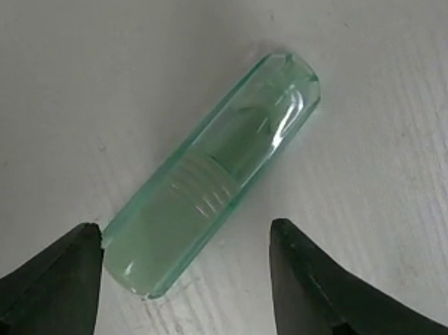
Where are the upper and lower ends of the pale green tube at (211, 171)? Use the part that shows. (305, 62) and (117, 280)
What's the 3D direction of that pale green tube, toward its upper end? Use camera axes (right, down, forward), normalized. x=0.64, y=-0.75, z=-0.16
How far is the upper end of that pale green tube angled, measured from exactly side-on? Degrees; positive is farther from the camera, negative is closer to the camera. -11
